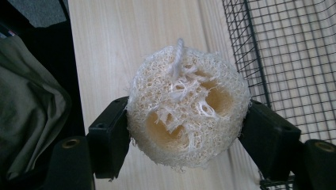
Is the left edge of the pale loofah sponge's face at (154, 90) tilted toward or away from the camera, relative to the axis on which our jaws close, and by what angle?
1 degree away.
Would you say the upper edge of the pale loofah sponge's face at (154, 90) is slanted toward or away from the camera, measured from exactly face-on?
Toward.
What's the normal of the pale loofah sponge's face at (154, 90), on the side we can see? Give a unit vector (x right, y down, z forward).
(-0.01, 0.23, -0.97)
